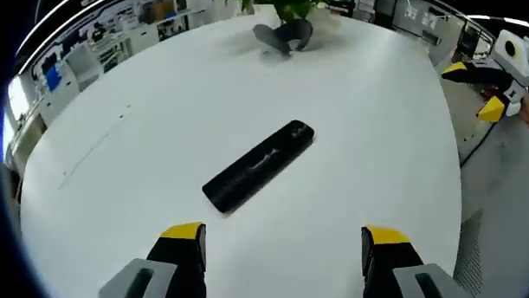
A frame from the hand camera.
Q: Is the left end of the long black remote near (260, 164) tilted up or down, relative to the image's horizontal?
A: Down
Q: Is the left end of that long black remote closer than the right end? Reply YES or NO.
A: YES
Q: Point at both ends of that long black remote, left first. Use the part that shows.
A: (210, 201) and (310, 125)
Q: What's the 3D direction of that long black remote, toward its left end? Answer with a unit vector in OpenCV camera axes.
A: [-0.75, 0.54, -0.39]
